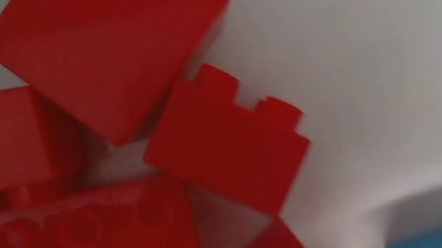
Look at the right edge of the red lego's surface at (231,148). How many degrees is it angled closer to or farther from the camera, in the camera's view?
5 degrees farther
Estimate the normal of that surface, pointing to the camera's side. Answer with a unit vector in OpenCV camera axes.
x=0.07, y=0.00, z=-1.00
